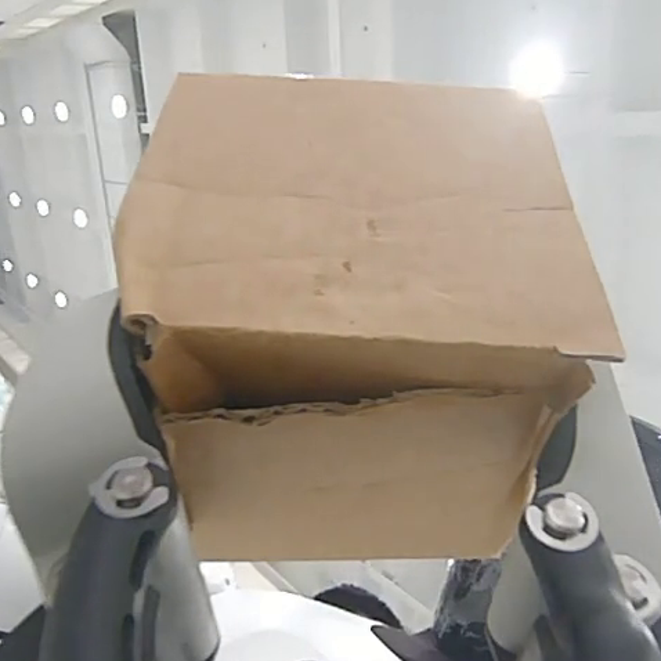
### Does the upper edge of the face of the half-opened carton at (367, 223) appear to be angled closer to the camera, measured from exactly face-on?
No.

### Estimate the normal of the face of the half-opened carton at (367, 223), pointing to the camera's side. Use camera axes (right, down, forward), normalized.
[0.04, -0.64, -0.77]

